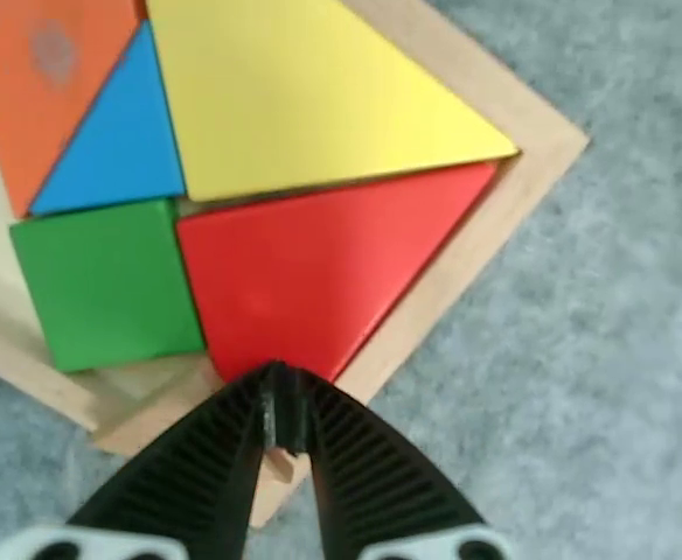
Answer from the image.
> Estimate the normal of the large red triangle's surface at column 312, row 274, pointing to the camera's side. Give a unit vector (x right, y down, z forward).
x=0.04, y=0.28, z=-0.96
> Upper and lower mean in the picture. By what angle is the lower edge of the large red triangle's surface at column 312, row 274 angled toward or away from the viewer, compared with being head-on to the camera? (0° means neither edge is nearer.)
away from the viewer by 15°
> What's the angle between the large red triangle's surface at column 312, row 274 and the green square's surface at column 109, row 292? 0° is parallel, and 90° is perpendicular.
2°
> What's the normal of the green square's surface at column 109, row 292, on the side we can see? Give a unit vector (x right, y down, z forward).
x=0.01, y=0.28, z=-0.96
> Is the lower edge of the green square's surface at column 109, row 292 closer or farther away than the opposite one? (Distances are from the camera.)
farther away
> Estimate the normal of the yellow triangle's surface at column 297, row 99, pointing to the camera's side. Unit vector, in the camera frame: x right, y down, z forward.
x=0.03, y=0.25, z=-0.97
